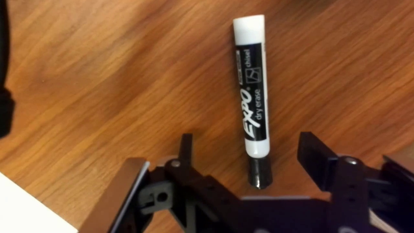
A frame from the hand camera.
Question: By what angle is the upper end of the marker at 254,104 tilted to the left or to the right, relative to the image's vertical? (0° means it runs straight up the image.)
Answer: Left by 4°.

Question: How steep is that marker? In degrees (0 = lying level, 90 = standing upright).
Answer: 4°.

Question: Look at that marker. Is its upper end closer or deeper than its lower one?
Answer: Closer.

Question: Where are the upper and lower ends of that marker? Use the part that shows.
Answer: 248,16 and 260,189

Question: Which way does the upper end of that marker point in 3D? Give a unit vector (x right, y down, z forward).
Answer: x=-0.15, y=-0.90, z=-0.40

